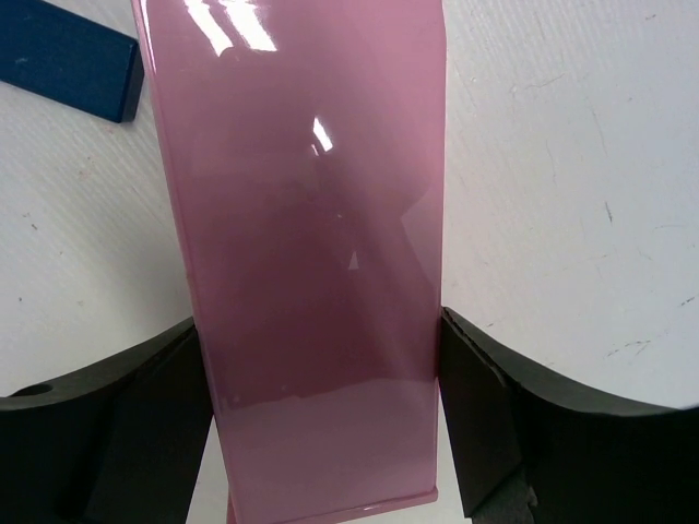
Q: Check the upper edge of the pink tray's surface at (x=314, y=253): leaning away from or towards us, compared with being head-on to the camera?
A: towards
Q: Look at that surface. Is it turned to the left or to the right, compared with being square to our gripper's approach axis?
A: right
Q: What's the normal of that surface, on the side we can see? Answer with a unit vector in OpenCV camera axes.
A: [0.20, 0.30, -0.93]
